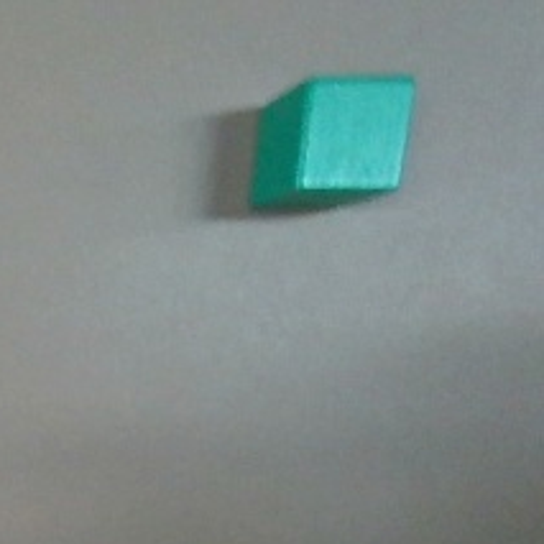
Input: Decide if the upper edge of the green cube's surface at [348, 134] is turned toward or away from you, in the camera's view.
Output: Away from me.
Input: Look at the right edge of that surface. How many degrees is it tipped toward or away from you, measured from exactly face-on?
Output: Away from me by 29 degrees.
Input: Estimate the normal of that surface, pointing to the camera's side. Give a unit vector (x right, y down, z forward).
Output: [0.44, -0.10, -0.89]
